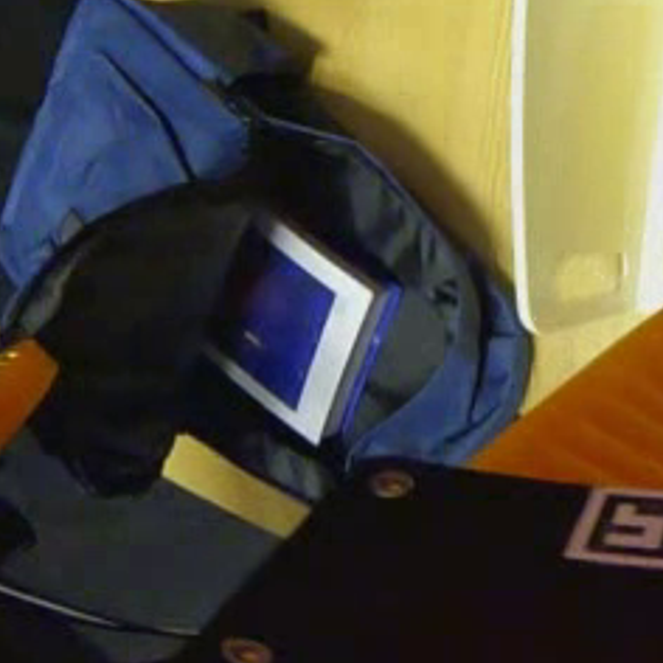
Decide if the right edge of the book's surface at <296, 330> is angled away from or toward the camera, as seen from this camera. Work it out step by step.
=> Normal (right, down, forward): x=-0.61, y=0.29, z=-0.74
Result: Toward
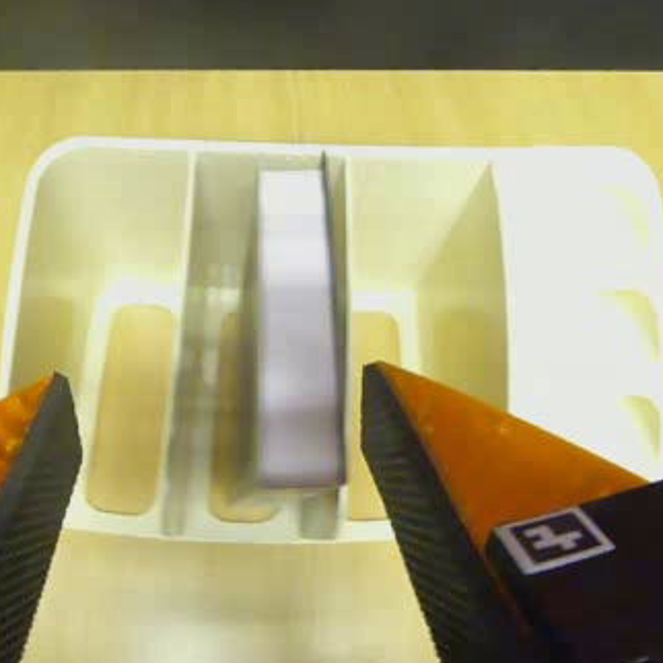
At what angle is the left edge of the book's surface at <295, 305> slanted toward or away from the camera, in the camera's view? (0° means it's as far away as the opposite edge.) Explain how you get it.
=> Normal (right, down, forward): x=0.12, y=-0.32, z=-0.94
Result: 4 deg toward
